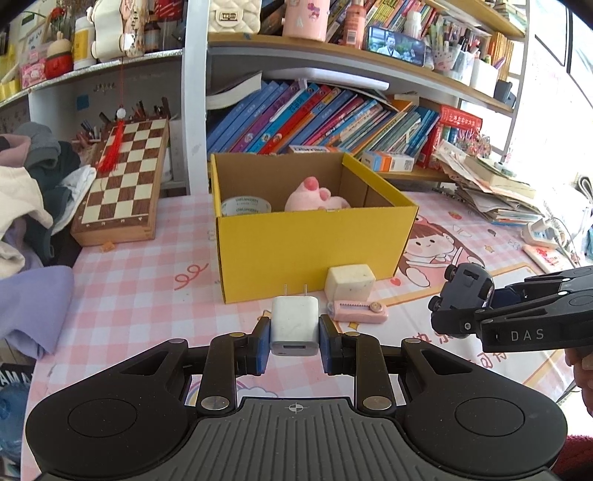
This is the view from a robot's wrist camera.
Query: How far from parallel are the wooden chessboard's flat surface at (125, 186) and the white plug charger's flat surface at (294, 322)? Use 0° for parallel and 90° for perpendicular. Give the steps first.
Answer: Normal (right, down, forward): [0.19, -0.50, -0.84]
Other normal: [-0.03, -0.70, -0.71]
Result: 19°
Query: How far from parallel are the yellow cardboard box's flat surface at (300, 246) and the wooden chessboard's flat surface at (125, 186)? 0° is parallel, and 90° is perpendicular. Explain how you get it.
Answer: Normal (right, down, forward): [0.29, 0.57, -0.77]
Other normal: [0.19, -0.50, -0.84]
Result: 65°
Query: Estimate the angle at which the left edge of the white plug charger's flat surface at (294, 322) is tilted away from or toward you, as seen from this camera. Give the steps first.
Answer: Normal (right, down, forward): [-0.03, -0.70, -0.71]
Result: 2° away
